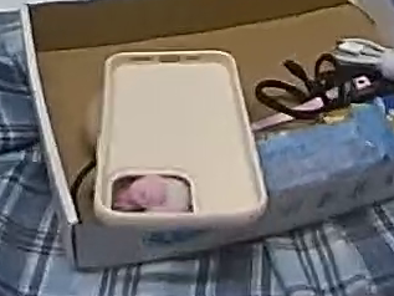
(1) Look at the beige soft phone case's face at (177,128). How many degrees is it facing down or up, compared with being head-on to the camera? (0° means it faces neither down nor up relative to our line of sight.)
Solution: up by 52°
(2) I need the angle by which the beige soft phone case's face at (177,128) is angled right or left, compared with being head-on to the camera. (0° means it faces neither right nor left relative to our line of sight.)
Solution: left by 4°
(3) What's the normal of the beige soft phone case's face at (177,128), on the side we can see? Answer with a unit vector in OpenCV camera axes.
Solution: x=-0.03, y=-0.77, z=-0.63
